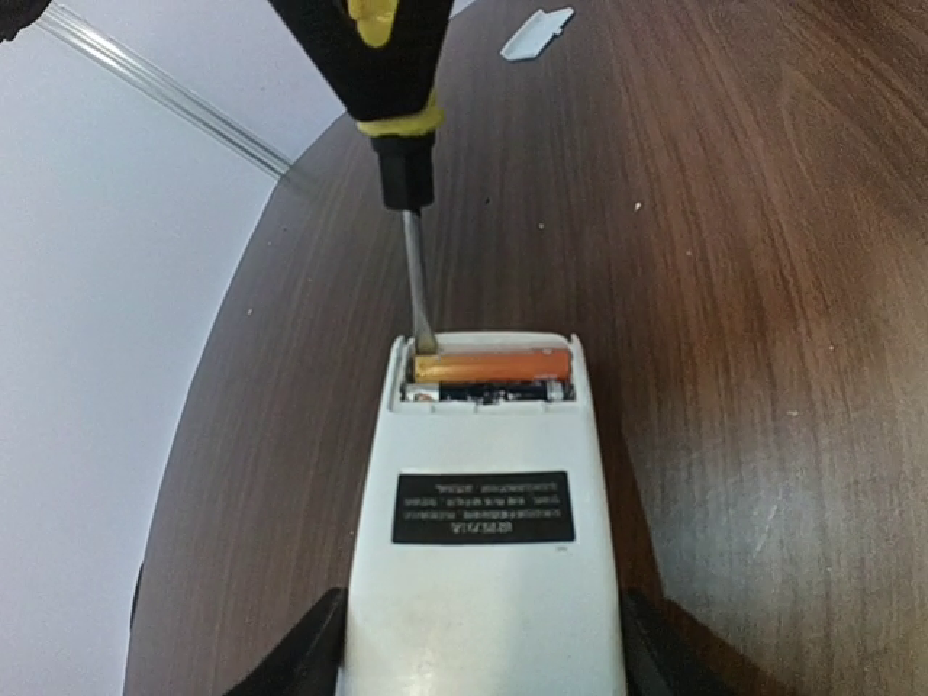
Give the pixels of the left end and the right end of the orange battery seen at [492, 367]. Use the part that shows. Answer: [413, 371] and [570, 363]
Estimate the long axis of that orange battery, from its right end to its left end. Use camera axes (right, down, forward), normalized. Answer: [-1.00, 0.05, 0.07]
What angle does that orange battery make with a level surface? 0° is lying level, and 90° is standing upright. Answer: 38°
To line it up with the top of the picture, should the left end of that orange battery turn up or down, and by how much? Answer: Turn it up by 3°
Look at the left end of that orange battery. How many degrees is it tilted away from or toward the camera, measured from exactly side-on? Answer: Away by 1°
